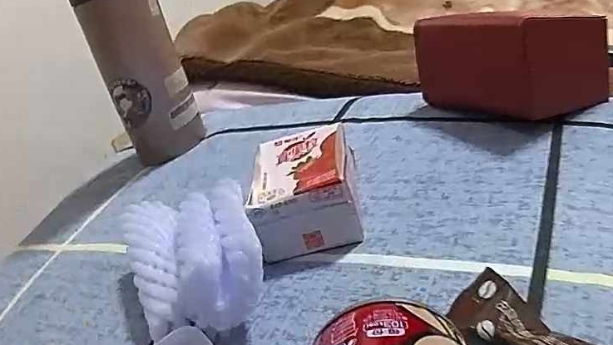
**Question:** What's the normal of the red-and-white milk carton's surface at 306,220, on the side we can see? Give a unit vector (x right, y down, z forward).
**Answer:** x=-0.02, y=0.39, z=-0.92

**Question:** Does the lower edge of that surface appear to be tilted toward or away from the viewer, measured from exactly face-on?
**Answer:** away

